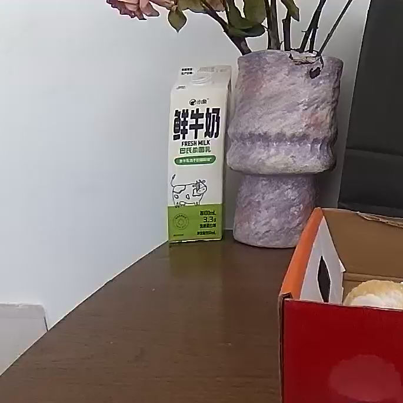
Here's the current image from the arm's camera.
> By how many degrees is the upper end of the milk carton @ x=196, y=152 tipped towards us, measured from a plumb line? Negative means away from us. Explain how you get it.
Ends: upper x=203, y=66; lower x=195, y=240
Axis, lower to upper (right, down, forward): x=-0.02, y=-0.99, z=-0.15
Up: x=-0.04, y=-0.98, z=-0.17
Result: -1
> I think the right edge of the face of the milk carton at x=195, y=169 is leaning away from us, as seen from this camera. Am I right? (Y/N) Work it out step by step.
Normal (right, down, forward): x=-0.13, y=0.16, z=-0.98
Result: N
